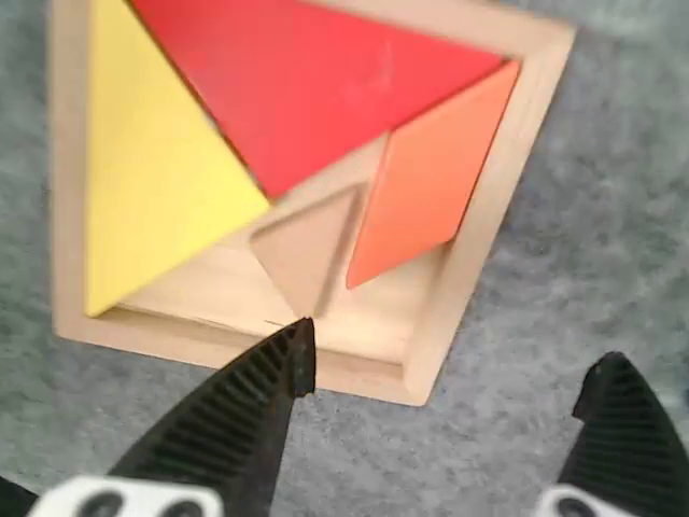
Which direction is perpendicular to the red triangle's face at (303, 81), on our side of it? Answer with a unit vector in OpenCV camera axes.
[-0.01, 0.39, -0.92]

